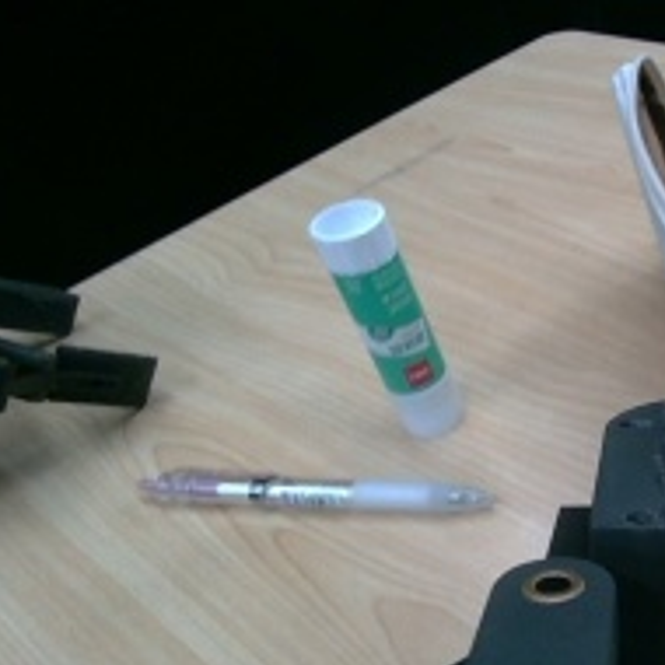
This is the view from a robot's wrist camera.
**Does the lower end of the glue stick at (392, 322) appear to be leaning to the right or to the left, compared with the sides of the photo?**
right

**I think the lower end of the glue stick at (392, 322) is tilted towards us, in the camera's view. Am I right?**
nope

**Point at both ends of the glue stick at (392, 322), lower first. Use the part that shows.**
(443, 432) and (338, 203)

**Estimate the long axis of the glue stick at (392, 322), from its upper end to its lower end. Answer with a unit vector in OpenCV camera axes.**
[0.37, 0.77, 0.52]

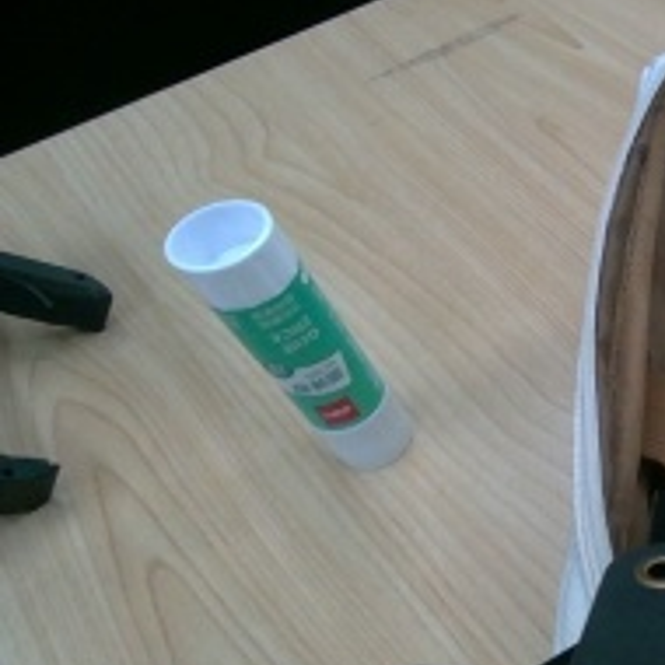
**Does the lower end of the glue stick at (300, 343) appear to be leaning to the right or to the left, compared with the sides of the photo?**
right

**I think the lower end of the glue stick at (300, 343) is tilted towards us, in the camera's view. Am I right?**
nope

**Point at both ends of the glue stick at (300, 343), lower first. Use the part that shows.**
(385, 465) and (203, 206)

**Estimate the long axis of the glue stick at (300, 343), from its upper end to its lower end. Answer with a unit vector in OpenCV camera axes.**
[0.37, 0.66, 0.65]

